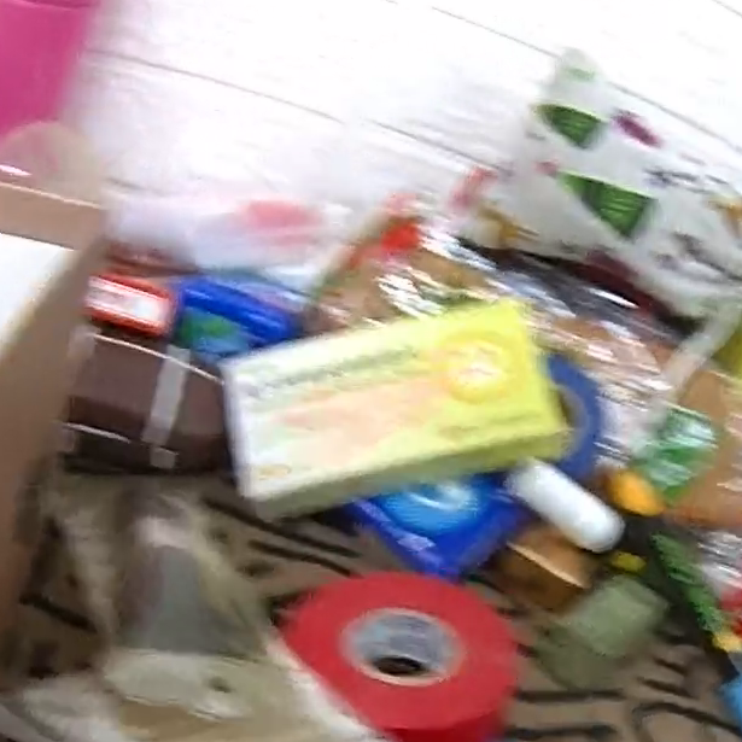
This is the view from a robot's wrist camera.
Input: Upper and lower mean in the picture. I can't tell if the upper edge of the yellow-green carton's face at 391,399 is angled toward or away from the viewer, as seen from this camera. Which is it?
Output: away
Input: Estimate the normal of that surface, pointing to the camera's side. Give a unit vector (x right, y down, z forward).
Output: x=-0.13, y=-0.53, z=-0.84
